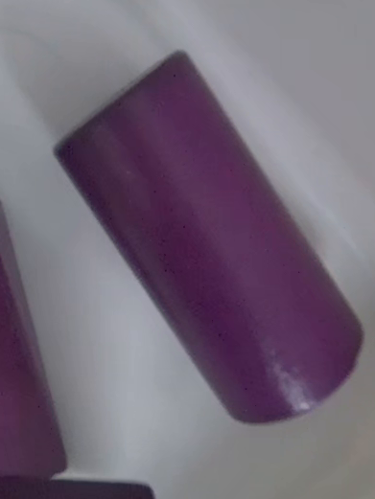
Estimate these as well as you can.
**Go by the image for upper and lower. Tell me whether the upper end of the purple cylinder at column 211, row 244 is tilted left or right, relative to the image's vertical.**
left

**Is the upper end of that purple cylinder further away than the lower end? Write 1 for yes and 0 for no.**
0

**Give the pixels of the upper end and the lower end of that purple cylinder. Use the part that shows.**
column 116, row 95 and column 315, row 407

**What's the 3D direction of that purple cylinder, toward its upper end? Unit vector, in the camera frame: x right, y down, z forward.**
x=-0.54, y=-0.80, z=-0.25

